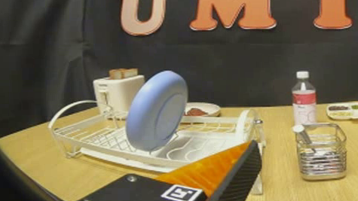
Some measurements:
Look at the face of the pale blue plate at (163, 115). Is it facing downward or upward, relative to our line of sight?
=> downward
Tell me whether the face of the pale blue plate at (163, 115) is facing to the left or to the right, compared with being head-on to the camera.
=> to the right
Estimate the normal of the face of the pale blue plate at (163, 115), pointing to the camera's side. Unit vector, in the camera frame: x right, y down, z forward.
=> [0.79, 0.32, -0.52]
